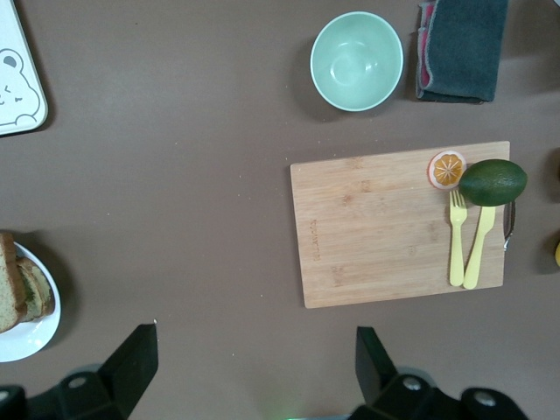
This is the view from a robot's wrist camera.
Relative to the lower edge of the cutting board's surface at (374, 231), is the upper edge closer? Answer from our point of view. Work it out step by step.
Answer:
Normal (right, down, forward): x=0.01, y=0.23, z=-0.97
Result: Yes.
